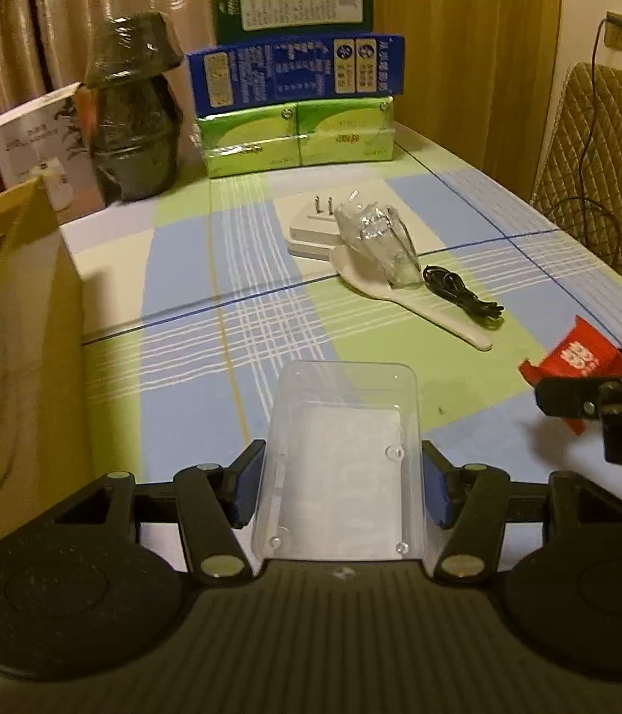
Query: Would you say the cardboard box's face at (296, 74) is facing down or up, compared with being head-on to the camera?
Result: Down
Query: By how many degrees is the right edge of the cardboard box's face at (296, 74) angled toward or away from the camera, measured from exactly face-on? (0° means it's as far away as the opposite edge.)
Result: Away from the camera by 5 degrees
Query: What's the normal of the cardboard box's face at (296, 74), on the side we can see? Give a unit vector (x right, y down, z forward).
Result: (0.14, 0.74, -0.66)
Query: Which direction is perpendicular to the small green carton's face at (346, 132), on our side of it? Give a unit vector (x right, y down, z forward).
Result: (0.09, 0.70, -0.71)
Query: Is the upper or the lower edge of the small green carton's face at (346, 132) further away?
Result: The lower edge
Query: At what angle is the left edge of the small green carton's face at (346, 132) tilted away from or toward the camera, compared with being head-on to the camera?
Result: Toward the camera by 9 degrees
